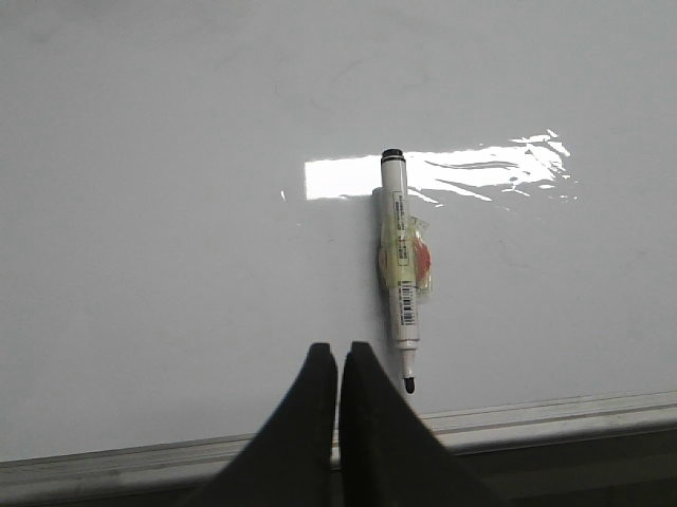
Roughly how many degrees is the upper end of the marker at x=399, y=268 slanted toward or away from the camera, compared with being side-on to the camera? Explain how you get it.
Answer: Ends: upper x=389, y=149; lower x=410, y=393
Axis, lower to upper (right, down, forward): (-0.05, -0.97, 0.22)
Result: away from the camera by 11 degrees
